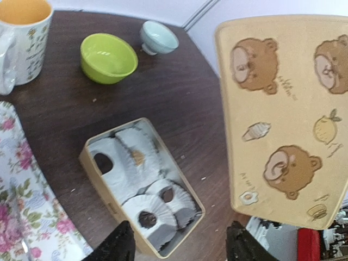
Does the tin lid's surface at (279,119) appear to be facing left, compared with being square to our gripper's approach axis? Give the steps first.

Normal (right, down, forward): x=-0.59, y=0.40, z=-0.70
Fingers: x=0.04, y=-0.39, z=0.92
Result: Yes

